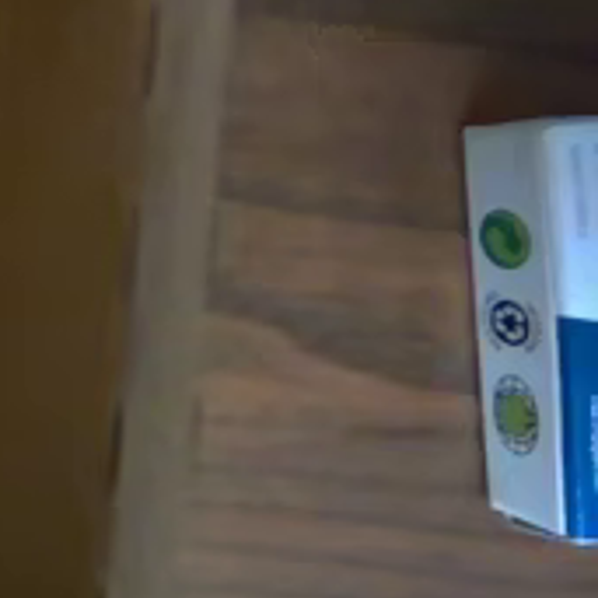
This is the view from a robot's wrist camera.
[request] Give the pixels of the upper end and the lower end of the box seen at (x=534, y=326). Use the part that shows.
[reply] (x=531, y=120) and (x=539, y=536)
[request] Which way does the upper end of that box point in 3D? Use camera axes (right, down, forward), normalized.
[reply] [-0.01, -0.98, -0.17]
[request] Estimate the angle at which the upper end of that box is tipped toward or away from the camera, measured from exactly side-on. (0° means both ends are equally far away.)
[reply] 11° toward the camera
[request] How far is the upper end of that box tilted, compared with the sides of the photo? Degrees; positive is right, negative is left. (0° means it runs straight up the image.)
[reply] -1
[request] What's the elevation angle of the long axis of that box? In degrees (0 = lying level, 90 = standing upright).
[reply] 1°
